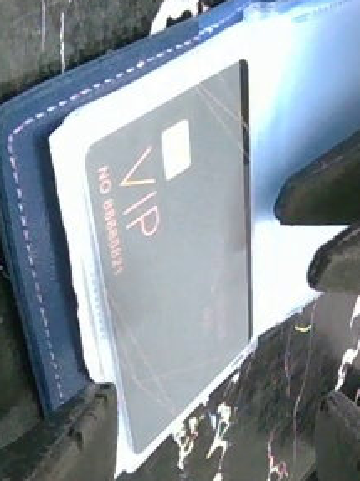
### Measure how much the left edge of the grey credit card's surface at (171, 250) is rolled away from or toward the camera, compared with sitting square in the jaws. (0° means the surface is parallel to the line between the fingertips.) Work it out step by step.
Normal (right, down, forward): x=0.78, y=0.29, z=-0.55
Line between the fingertips: x=1.00, y=0.00, z=-0.06
Result: 55 deg toward the camera

